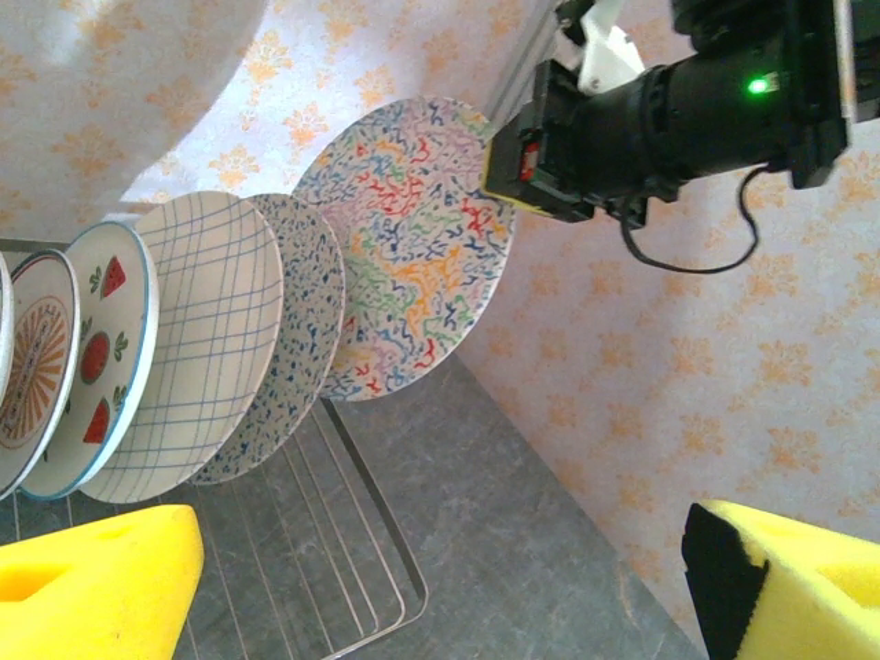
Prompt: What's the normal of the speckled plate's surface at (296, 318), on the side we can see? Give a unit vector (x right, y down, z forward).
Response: [-0.51, -0.27, -0.82]

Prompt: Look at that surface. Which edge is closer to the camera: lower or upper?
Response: The lower edge

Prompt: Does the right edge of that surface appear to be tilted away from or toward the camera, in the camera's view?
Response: Toward

